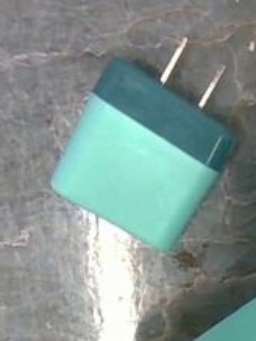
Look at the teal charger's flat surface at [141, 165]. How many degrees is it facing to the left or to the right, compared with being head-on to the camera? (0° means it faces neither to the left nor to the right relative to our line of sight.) 6 degrees left
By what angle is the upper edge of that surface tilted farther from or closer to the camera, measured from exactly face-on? 8 degrees closer
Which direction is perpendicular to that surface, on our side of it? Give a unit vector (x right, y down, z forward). x=-0.12, y=0.14, z=-0.98
